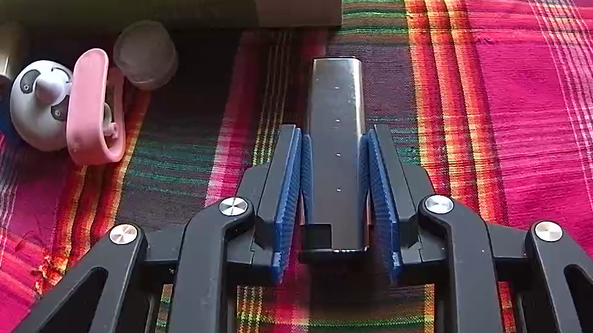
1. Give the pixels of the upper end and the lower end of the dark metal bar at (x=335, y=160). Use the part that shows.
(x=336, y=57) and (x=333, y=262)
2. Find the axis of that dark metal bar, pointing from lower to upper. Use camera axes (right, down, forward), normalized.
(0.07, -0.93, 0.36)
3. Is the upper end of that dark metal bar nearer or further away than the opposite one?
further away
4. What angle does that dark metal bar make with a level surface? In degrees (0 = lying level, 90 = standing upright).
1 deg
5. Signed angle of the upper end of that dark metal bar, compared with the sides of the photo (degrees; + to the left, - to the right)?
-1
